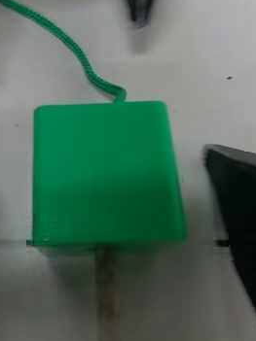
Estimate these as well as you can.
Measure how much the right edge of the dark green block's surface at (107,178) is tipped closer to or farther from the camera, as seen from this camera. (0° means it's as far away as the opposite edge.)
Farther from the camera by 3°.
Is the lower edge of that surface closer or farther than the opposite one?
Closer.
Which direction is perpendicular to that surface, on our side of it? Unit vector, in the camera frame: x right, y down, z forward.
[0.10, -0.33, -0.94]
